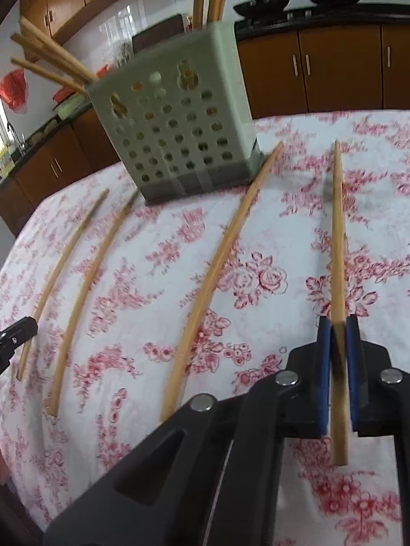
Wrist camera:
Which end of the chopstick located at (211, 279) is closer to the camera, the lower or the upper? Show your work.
Ends: lower (164, 423); upper (280, 142)
Axis, upper to lower (right, down, forward): (-0.37, 0.80, -0.46)
Result: lower
